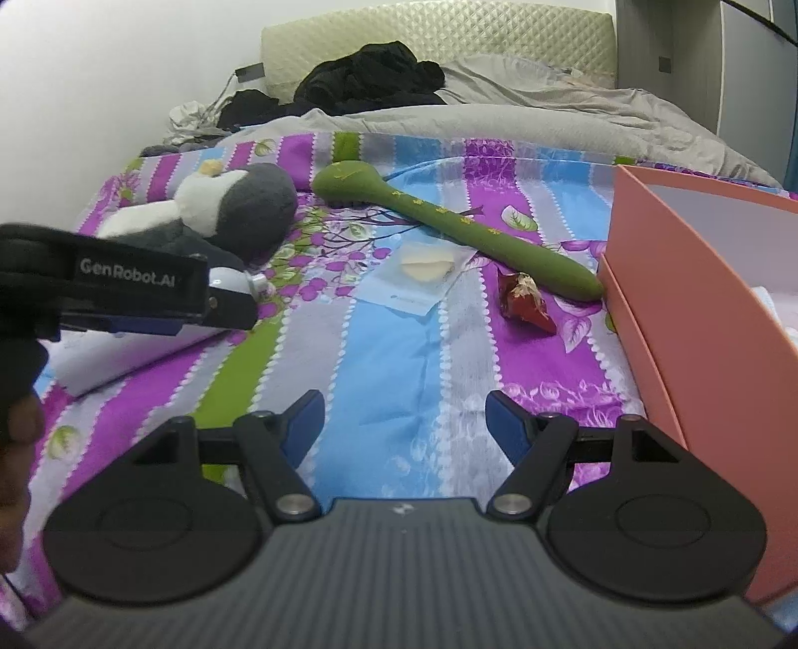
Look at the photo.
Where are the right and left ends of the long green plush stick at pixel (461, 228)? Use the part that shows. (599, 299) and (318, 166)
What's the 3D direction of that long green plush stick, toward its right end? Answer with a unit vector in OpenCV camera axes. (0.62, 0.50, -0.60)
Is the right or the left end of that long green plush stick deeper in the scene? left
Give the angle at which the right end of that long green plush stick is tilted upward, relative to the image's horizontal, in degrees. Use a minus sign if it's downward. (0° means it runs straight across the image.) -25
